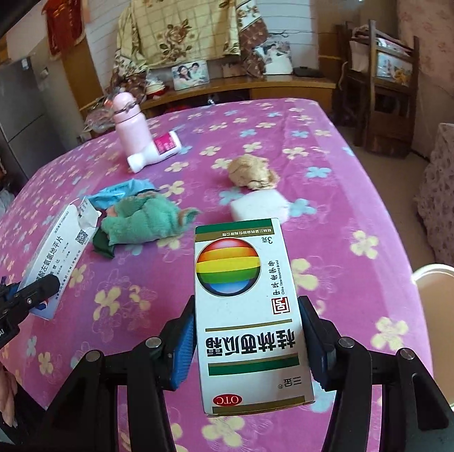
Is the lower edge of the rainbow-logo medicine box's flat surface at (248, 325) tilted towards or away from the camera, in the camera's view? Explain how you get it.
Normal (right, down, forward): x=-0.08, y=-0.60, z=-0.80
Result: Towards the camera
